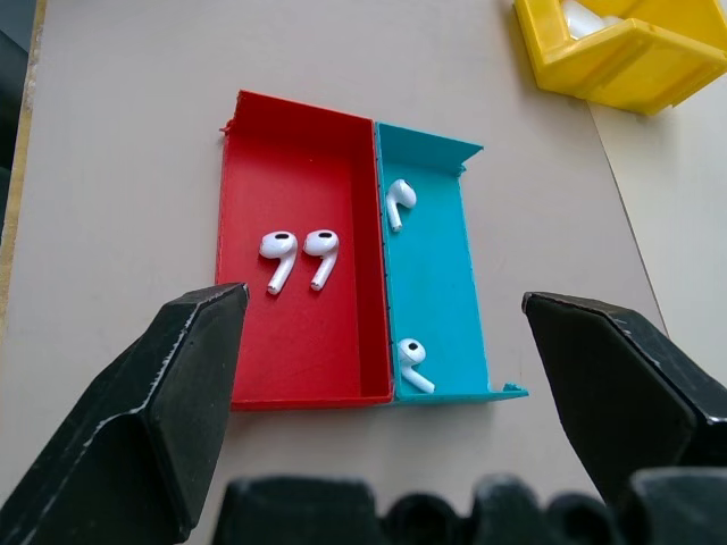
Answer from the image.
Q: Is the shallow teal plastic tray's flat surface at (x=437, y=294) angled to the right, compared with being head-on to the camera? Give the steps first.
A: Normal (right, down, forward): [0.37, -0.35, -0.86]
Result: Yes
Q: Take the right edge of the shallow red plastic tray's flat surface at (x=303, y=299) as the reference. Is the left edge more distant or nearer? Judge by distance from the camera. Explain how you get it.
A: Normal (right, down, forward): [0.37, -0.36, -0.86]
Result: Nearer
